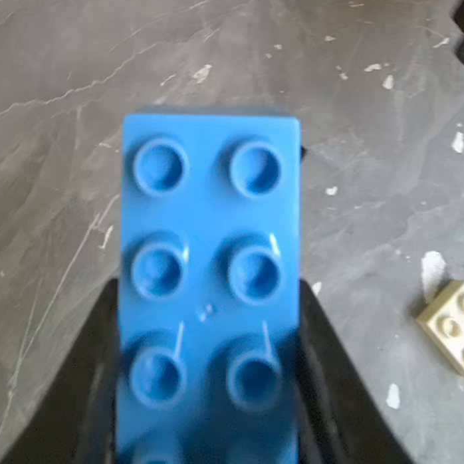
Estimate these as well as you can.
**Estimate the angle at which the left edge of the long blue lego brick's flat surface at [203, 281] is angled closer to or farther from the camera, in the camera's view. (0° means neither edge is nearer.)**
0 deg

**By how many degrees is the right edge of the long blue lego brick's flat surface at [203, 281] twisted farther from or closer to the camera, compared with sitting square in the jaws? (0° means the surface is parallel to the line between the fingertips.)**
1 deg closer to the camera

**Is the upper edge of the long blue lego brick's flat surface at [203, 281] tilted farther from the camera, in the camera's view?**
nope

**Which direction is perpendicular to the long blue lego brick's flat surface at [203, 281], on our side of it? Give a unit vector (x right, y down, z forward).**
(0.06, 0.27, -0.96)

